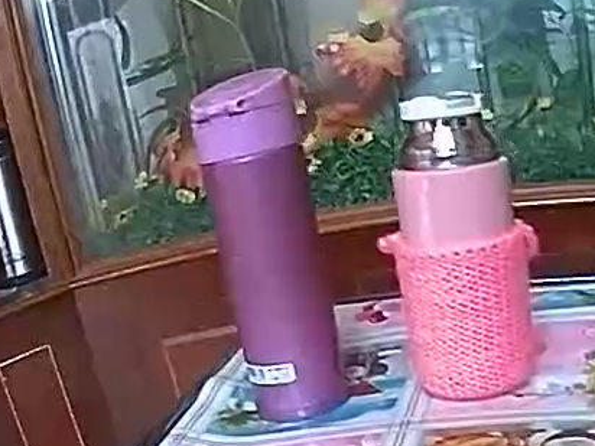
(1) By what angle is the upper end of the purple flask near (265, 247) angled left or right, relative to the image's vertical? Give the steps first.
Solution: Ends: upper (233, 75); lower (301, 420)
Result: Left by 11°.
